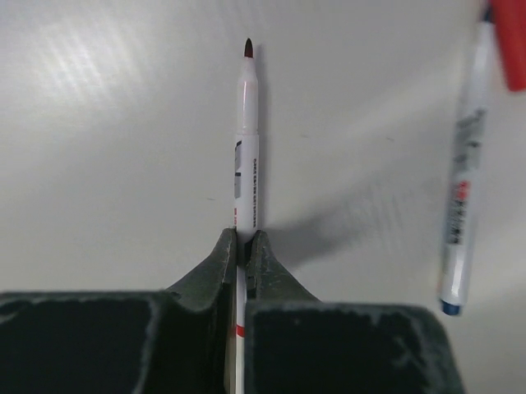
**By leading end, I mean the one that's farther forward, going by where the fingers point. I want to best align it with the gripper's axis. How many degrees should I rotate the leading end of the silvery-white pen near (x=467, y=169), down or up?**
Turn it down by 57°.

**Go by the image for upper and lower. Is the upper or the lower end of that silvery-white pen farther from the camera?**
Lower.

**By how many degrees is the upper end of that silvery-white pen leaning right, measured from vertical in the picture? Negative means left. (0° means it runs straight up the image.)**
7

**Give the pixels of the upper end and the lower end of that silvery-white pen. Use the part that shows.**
(x=486, y=7) and (x=449, y=314)

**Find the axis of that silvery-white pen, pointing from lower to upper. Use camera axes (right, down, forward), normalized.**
[-0.07, -0.96, -0.28]

